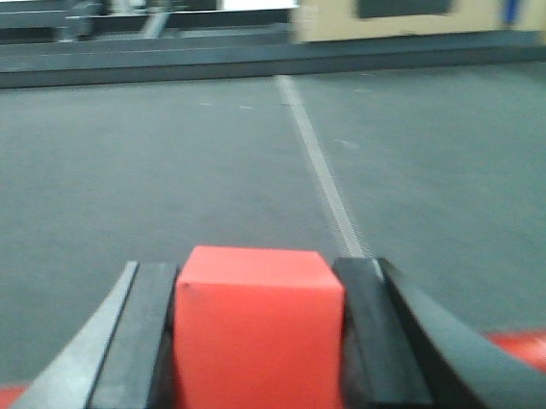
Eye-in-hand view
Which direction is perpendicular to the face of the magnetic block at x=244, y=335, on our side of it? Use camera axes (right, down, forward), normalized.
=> (0.07, 0.08, -0.99)
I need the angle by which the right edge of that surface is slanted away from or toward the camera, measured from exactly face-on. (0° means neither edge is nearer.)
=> away by 1°
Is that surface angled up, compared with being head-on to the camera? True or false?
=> false
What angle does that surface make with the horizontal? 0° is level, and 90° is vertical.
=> 60°
